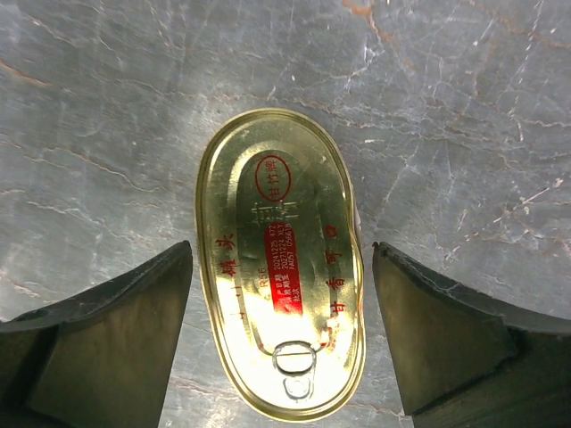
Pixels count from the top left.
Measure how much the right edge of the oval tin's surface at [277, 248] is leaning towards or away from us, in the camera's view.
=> 2° towards us.
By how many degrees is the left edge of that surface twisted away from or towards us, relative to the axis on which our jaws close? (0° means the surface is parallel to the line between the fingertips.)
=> 1° away from us.
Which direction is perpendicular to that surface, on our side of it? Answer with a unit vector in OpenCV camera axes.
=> (-0.02, 0.07, -1.00)
